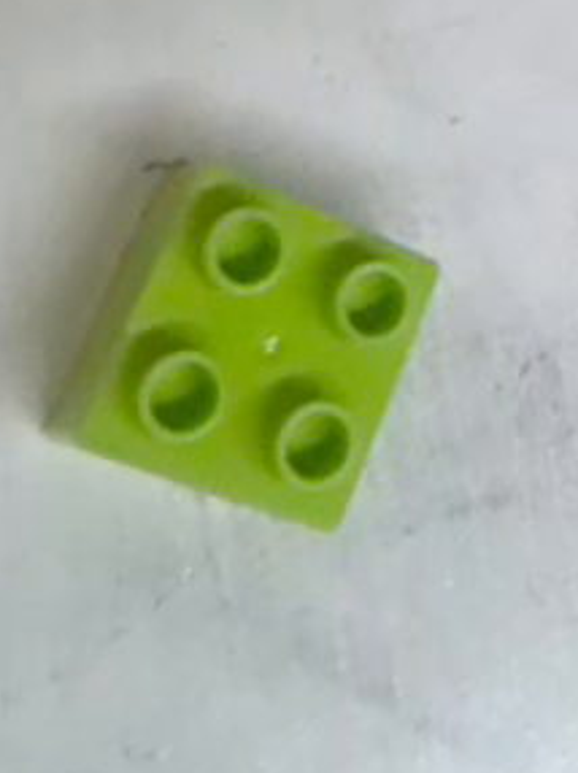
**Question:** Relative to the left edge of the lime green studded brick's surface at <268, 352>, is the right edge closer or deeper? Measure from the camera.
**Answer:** deeper

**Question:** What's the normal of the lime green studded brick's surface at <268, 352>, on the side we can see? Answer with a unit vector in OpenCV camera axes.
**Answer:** (0.26, 0.08, -0.96)

